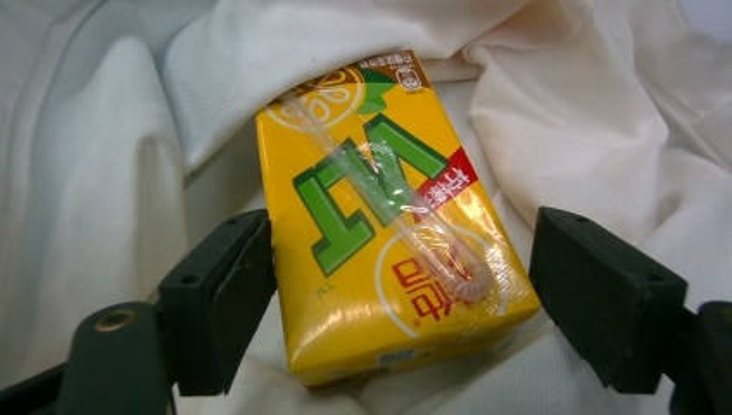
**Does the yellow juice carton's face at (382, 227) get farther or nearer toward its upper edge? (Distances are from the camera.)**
farther

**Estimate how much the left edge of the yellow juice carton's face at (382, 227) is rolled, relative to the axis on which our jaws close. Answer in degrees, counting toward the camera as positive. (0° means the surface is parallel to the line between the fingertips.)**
0

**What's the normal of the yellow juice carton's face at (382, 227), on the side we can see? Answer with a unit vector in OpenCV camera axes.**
(0.01, -0.52, -0.86)

